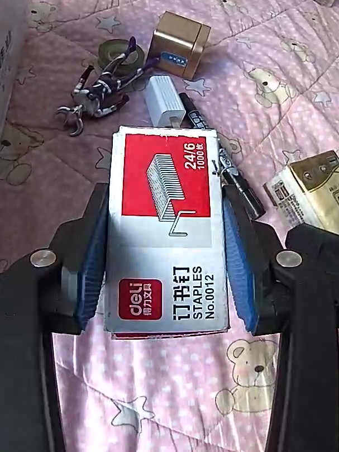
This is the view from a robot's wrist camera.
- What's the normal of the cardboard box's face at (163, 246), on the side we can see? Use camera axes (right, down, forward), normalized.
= [0.08, -0.17, -0.98]
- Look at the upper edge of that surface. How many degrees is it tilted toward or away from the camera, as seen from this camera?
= 6 degrees away
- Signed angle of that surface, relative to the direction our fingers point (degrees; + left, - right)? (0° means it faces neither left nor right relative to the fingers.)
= -4
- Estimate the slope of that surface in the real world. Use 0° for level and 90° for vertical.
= 16 degrees
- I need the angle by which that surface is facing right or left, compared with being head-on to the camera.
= 4 degrees right
